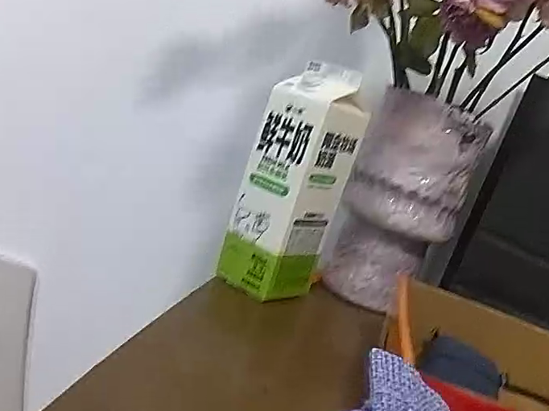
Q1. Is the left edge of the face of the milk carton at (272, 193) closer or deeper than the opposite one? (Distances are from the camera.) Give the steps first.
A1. Normal (right, down, forward): x=-0.63, y=-0.04, z=-0.78
Result: deeper

